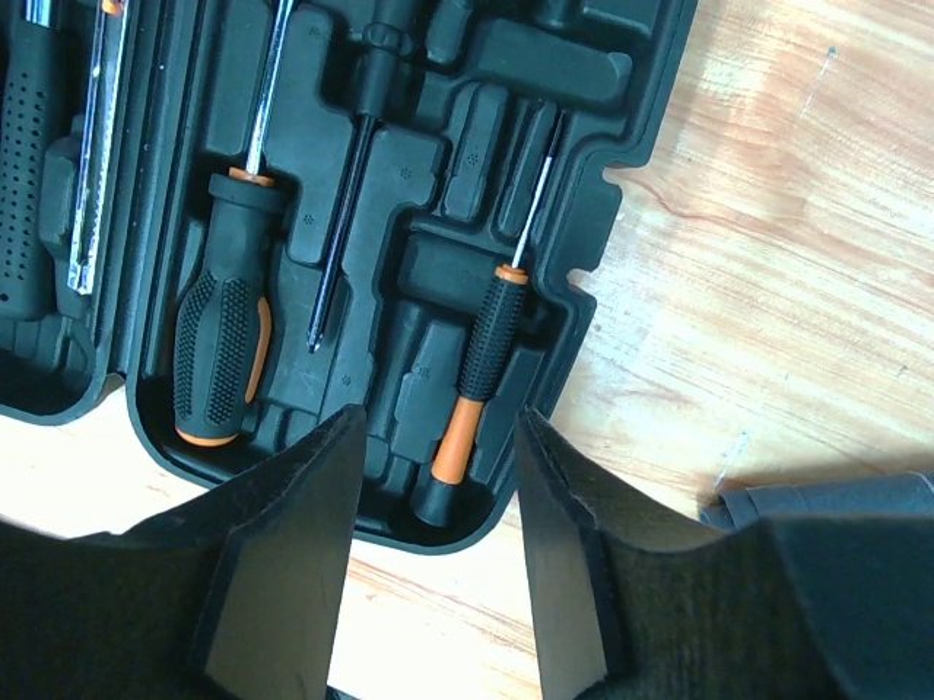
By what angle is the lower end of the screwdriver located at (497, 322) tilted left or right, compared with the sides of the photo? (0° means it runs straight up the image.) Left by 18 degrees
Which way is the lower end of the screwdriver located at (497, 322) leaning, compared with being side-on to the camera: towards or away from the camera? Away
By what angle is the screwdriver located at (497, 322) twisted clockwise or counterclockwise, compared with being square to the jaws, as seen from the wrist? Clockwise by 21 degrees
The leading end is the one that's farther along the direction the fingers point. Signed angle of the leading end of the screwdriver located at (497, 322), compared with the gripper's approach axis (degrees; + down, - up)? -53
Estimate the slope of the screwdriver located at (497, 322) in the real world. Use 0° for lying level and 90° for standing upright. 1 degree
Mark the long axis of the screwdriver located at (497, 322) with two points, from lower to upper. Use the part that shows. (432, 524) and (564, 113)
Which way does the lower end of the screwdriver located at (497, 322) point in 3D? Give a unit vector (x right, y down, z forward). [-0.29, 0.93, 0.22]
